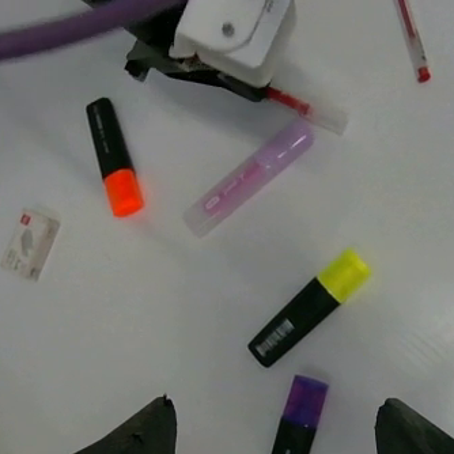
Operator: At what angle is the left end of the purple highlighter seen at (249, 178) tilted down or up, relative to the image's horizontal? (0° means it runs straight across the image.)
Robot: down by 39 degrees
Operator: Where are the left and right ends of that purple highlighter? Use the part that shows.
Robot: (189, 227) and (311, 127)
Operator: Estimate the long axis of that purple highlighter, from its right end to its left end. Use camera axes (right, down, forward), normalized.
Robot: (-0.77, 0.62, 0.12)
